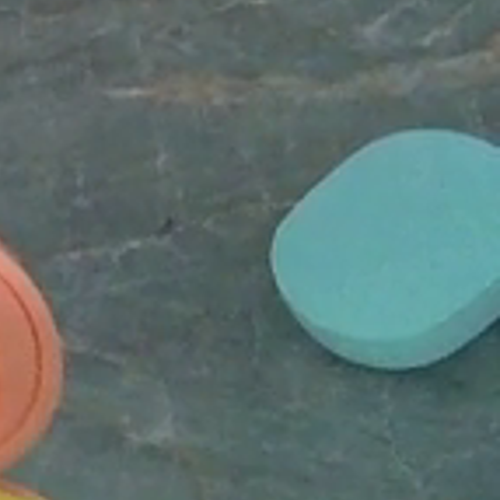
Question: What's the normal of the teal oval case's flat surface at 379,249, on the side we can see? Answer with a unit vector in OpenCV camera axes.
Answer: x=-0.16, y=-0.40, z=-0.90

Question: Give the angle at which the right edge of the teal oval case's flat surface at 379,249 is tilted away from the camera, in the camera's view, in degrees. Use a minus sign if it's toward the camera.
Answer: -7

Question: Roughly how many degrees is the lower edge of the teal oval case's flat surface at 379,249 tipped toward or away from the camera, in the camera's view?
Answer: Toward the camera by 24°.

